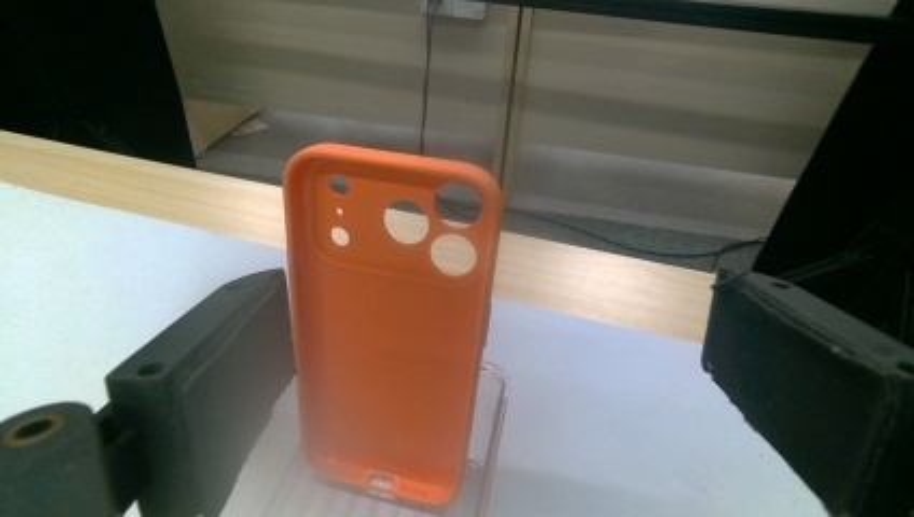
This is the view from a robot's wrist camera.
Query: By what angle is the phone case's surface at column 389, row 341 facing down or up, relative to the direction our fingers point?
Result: down by 6 degrees
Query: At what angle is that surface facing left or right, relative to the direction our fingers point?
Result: left by 12 degrees
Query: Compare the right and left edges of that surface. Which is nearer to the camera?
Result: right
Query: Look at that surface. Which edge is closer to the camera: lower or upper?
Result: upper
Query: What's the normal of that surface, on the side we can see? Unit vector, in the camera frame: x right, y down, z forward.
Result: (-0.20, 0.39, -0.90)
